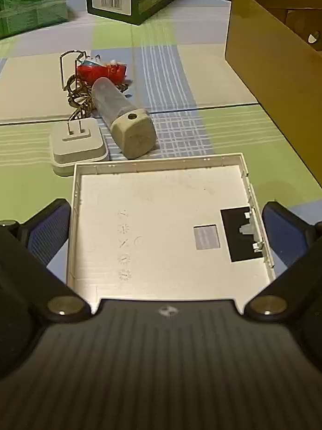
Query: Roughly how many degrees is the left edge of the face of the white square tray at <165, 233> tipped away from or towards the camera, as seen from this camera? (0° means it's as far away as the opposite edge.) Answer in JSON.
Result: {"direction": "away", "degrees": 3}
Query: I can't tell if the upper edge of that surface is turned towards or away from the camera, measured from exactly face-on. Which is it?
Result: away
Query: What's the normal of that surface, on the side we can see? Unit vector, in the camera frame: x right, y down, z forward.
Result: [-0.06, -0.46, -0.88]
